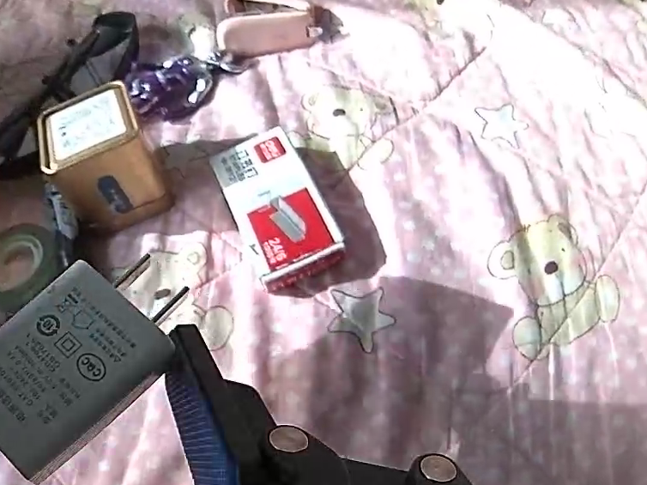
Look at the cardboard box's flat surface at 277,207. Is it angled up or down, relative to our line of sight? Up
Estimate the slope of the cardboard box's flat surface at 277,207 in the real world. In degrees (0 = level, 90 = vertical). 2 degrees
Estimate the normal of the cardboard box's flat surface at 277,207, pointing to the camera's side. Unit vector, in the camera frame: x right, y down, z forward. x=-0.11, y=-0.54, z=-0.84
